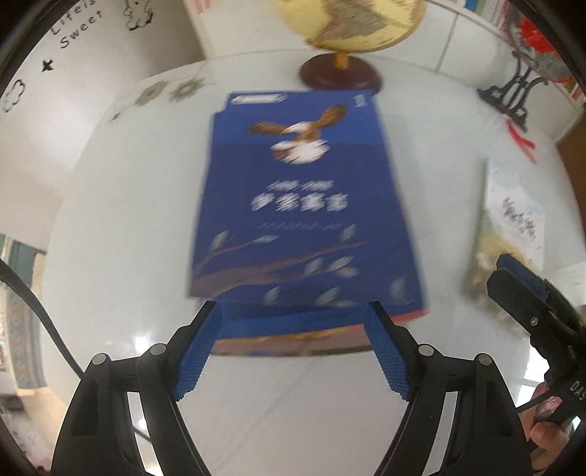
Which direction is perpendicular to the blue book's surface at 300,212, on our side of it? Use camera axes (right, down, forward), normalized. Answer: (-0.04, -0.31, -0.95)
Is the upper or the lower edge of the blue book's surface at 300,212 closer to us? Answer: lower
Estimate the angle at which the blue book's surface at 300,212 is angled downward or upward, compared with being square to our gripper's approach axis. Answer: 32° up
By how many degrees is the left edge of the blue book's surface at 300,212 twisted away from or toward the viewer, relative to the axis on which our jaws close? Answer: 4° away
